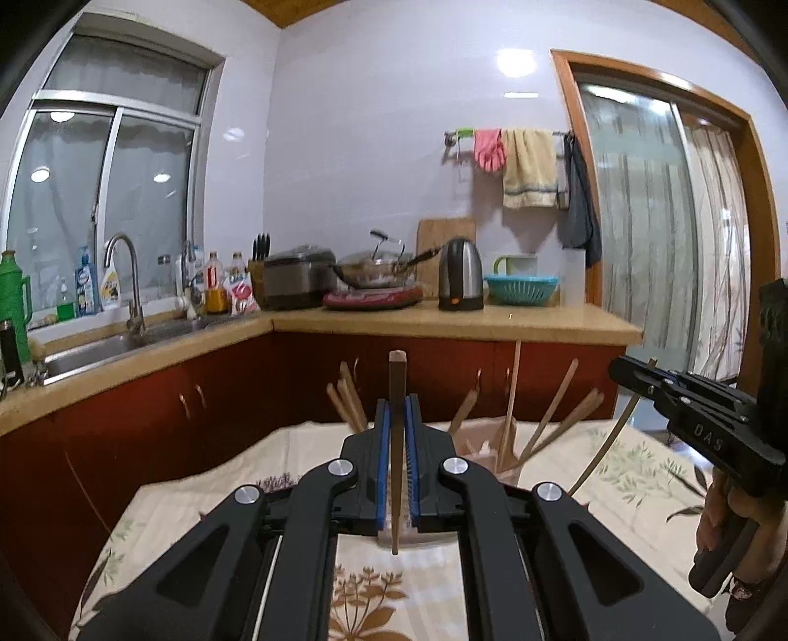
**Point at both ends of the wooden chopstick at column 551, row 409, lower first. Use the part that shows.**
column 522, row 457 and column 577, row 359

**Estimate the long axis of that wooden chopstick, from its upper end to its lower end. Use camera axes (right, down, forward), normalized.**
(-0.50, 0.87, -0.03)

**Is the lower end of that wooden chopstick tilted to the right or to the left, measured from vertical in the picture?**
Left.

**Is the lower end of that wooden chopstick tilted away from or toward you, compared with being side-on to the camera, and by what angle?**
Toward by 2°.

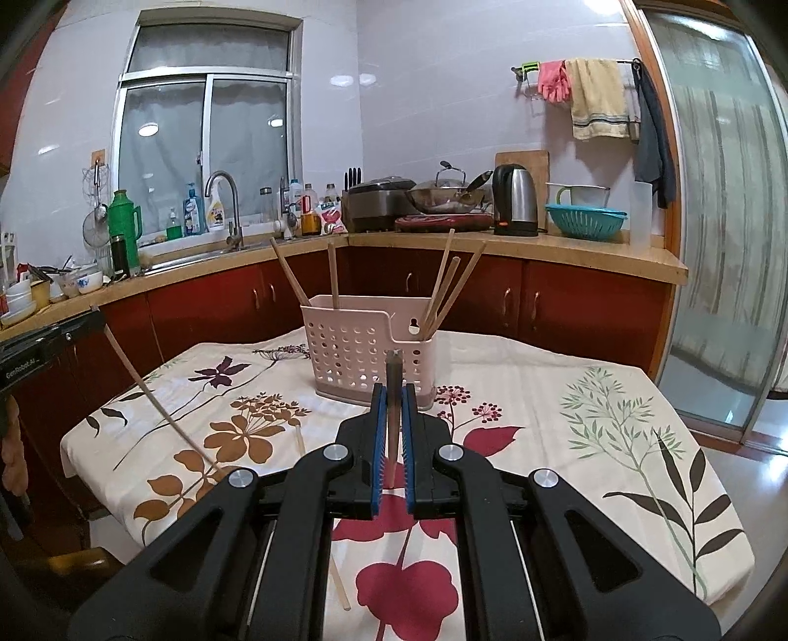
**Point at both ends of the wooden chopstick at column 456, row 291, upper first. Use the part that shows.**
column 485, row 241 and column 426, row 340

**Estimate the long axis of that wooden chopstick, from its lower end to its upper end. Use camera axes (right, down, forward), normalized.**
(0.44, -0.81, -0.38)

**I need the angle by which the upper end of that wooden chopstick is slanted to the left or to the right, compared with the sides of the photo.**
Right by 31°.

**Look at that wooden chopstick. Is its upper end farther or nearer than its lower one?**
Nearer.

